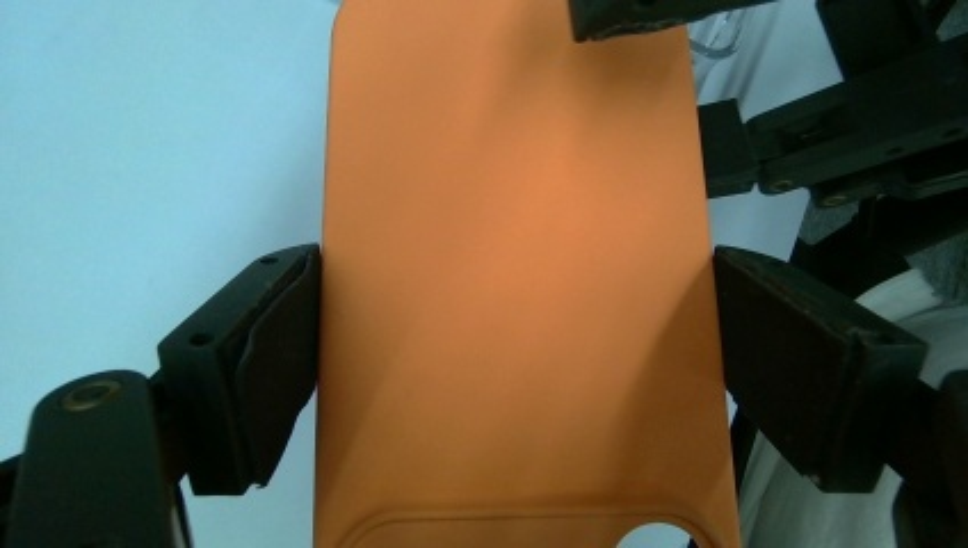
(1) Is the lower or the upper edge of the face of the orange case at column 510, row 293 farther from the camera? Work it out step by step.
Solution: Normal (right, down, forward): [0.01, -0.18, -0.98]
Result: the upper edge
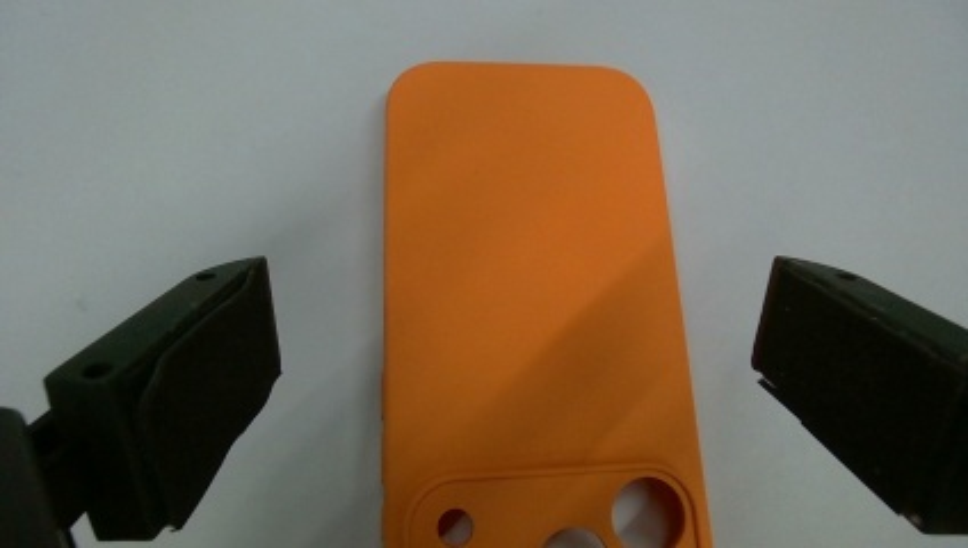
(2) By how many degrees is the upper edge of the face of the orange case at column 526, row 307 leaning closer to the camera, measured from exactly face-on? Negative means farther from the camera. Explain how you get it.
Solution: Normal (right, down, forward): [0.10, -0.24, -0.97]
Result: -10
